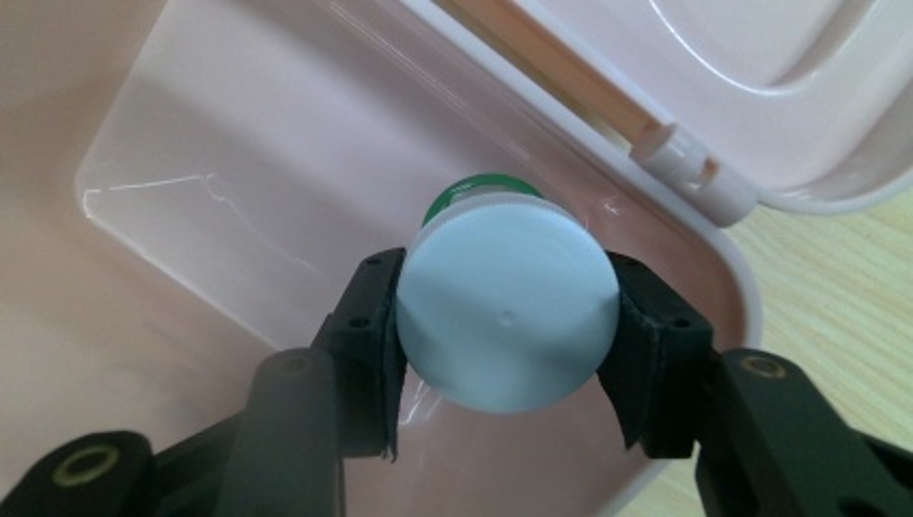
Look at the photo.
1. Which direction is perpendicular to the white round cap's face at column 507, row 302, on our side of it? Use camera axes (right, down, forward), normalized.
x=0.00, y=0.18, z=-0.98
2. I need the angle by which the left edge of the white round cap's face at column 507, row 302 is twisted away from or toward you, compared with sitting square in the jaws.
1° away from me
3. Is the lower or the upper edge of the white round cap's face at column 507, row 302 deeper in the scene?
The lower edge
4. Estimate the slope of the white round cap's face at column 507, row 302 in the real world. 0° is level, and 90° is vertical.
4°
